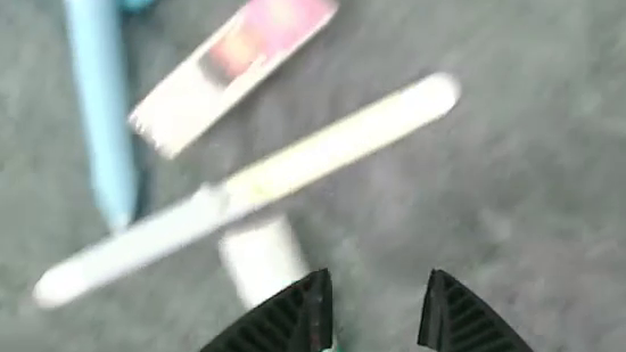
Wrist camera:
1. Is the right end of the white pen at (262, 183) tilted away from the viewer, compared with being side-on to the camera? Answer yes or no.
No
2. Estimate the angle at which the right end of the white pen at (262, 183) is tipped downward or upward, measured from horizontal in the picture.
Up by 27°
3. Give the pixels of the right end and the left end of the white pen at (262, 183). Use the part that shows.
(458, 84) and (34, 297)
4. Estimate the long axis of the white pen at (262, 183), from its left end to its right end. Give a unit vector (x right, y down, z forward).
x=0.87, y=-0.43, z=-0.25
